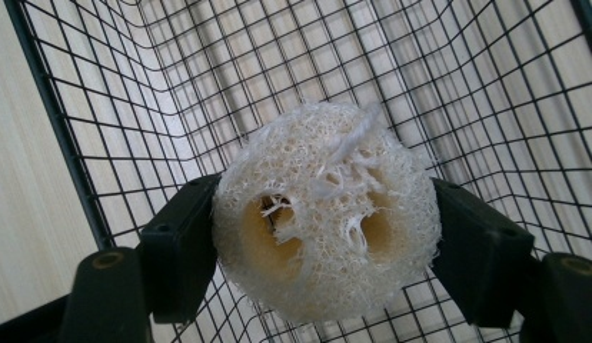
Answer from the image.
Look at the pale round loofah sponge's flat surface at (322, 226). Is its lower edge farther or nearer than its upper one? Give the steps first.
Normal (right, down, forward): [-0.02, 0.20, -0.98]
Result: farther
